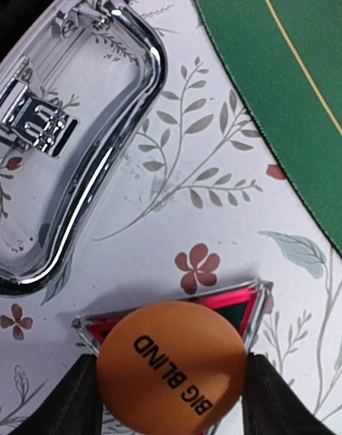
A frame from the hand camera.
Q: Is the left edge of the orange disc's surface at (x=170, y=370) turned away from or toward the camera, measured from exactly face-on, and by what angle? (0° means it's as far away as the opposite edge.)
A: Toward by 2 deg.
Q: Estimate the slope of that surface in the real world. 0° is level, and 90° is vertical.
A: 9 deg.
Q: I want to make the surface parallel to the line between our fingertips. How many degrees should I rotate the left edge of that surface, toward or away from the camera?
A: Turn it away from the camera by 3 deg.
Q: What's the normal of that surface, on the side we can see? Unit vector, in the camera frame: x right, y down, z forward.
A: x=0.04, y=-0.23, z=-0.97
